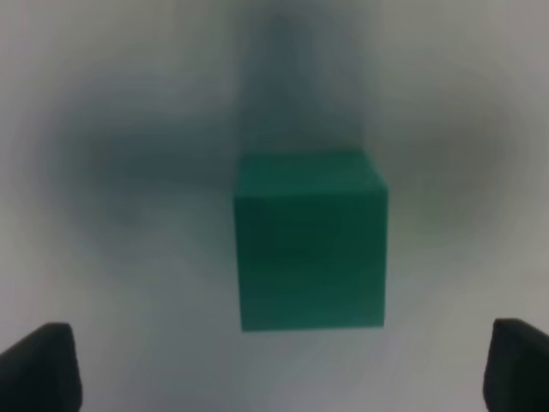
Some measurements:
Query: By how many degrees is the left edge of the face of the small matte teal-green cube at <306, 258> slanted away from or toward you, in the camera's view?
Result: 6° toward
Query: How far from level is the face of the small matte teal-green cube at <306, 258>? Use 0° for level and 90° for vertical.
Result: 2°
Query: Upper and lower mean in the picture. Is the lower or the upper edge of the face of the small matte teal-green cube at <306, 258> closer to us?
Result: upper
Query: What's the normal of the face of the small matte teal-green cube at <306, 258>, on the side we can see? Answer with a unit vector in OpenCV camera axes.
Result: [0.03, 0.31, -0.95]
